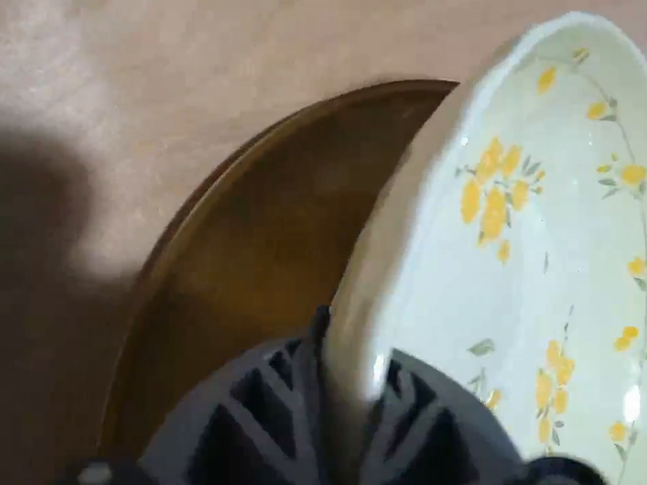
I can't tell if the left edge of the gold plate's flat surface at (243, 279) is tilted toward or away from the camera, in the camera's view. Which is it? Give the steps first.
Normal (right, down, forward): (0.63, 0.05, -0.78)
Result: Toward the camera.
